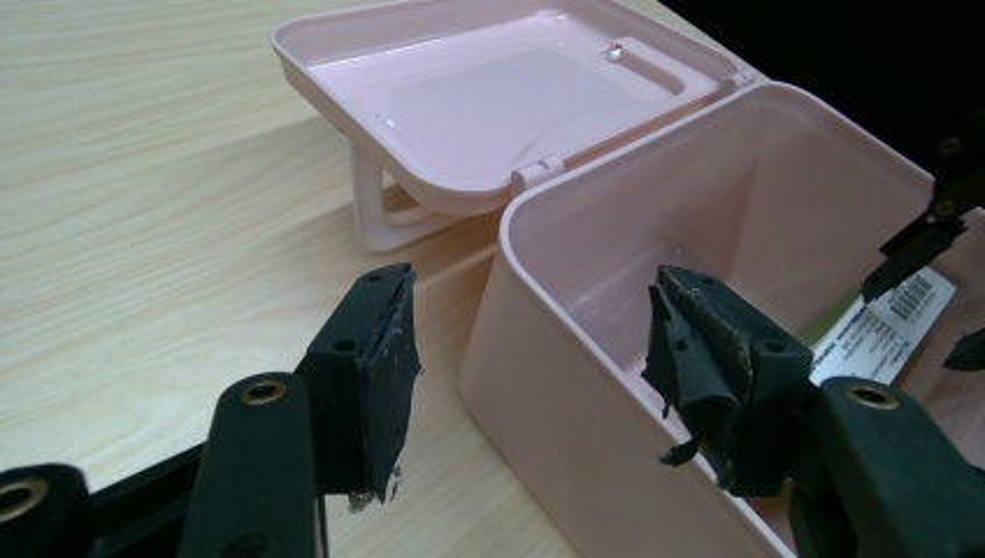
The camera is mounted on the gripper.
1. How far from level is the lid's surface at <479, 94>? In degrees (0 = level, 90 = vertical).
7 degrees
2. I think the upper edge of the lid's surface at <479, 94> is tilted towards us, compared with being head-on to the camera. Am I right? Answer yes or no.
no
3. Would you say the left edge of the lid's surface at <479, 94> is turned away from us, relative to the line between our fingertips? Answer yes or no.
no
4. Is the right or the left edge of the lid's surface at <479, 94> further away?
the right edge
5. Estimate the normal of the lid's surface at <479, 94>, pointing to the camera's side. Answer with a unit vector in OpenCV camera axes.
x=0.14, y=-0.66, z=-0.74
